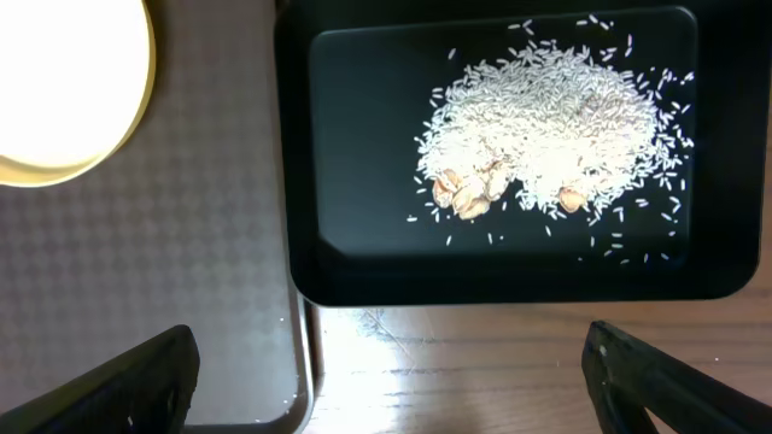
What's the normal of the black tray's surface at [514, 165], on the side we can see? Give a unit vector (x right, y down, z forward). [-0.07, 0.13, -0.99]
